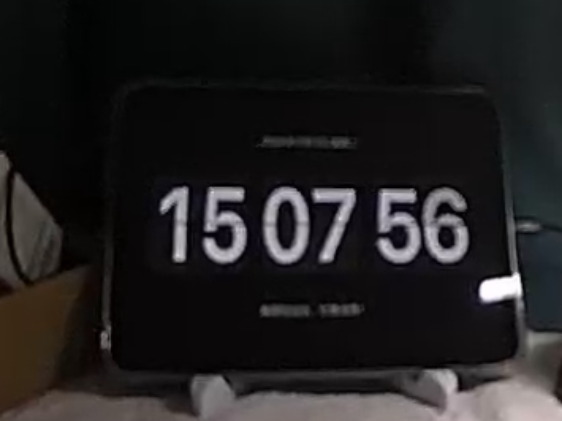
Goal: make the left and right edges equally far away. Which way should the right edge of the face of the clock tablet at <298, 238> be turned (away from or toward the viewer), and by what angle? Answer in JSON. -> {"turn": "away", "degrees": 1}
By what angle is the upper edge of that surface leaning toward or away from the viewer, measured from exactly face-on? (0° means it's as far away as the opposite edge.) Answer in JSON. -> {"direction": "away", "degrees": 19}
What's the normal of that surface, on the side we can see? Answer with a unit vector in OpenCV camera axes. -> (-0.03, -0.35, -0.94)
